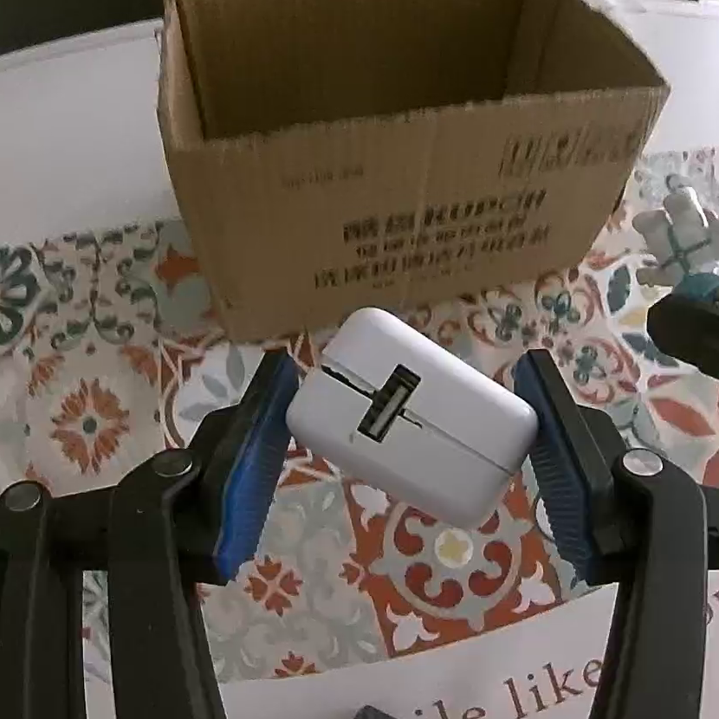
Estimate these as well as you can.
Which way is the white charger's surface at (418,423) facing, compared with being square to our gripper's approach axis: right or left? Right.
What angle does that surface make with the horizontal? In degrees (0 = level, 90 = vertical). 21 deg.
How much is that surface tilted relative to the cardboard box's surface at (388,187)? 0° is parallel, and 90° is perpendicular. 69 deg.
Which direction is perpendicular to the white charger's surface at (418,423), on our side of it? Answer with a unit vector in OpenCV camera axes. (0.07, -0.07, -1.00)
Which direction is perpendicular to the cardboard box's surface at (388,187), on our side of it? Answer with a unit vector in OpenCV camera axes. (0.26, 0.88, -0.39)
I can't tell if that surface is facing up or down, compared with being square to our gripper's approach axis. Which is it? Down.
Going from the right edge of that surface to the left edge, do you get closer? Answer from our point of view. Yes.
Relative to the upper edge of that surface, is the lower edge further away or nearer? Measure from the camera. Further away.
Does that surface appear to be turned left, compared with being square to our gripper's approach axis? No.
